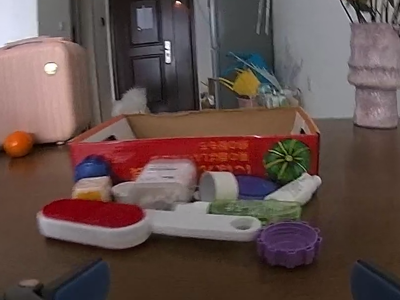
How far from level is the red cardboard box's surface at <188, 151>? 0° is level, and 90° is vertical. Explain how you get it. Normal (right, down, forward): [-0.14, 0.28, -0.95]
Up: [-0.07, -0.96, -0.27]
Result: 90°
